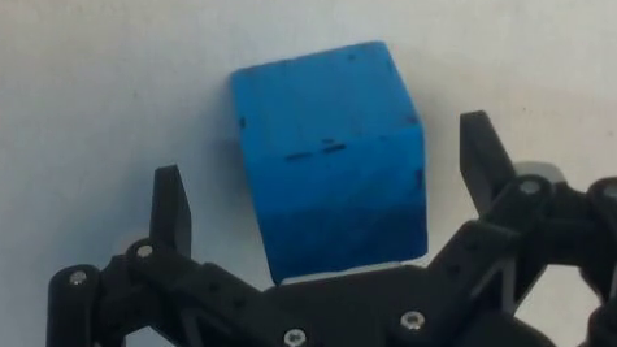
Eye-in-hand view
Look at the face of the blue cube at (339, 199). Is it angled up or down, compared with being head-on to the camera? down
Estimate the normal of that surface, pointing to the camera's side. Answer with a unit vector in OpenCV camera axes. [0.12, 0.55, -0.82]
